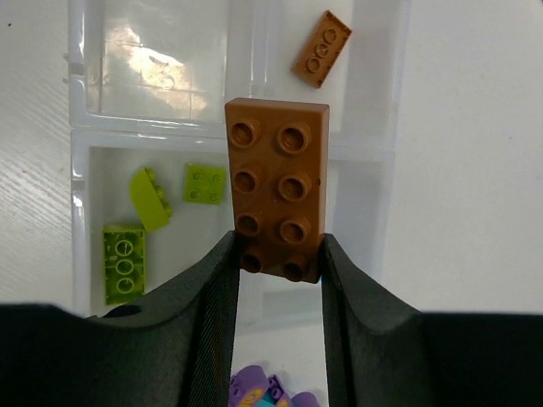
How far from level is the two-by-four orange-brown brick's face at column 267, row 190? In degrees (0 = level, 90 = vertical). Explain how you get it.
Normal (right, down, forward): x=-0.25, y=0.46, z=-0.85
Up: x=0.31, y=0.20, z=-0.93
Result: 36 deg
